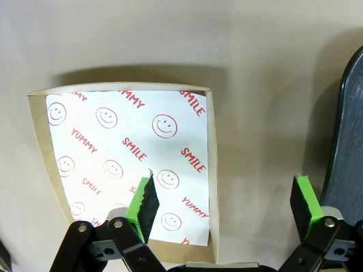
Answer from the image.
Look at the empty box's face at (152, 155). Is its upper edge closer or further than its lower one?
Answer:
closer
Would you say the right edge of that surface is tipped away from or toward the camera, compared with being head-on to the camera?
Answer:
toward
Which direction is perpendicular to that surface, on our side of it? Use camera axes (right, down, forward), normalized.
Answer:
x=-0.23, y=0.43, z=-0.87
